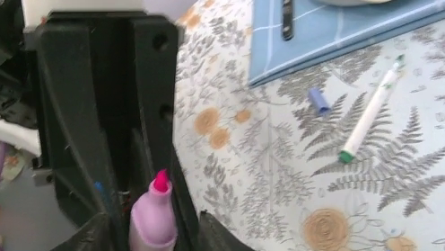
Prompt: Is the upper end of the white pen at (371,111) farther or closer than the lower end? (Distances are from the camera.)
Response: Farther

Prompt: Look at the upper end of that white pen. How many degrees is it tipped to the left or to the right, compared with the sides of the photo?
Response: 30° right

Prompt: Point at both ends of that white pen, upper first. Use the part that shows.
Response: (403,55) and (342,162)

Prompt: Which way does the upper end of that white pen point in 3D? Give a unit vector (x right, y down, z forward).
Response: [0.50, -0.81, 0.31]

